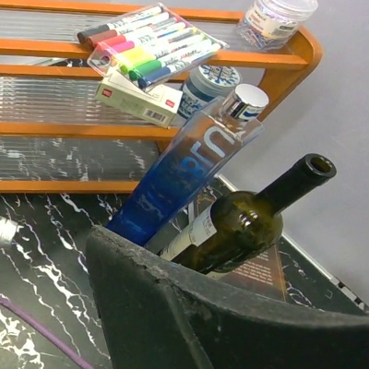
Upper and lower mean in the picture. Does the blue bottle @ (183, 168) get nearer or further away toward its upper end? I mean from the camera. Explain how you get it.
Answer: Ends: upper (257, 87); lower (120, 238)
Axis, lower to upper (right, down, forward): [0.50, -0.59, -0.63]
Result: Nearer
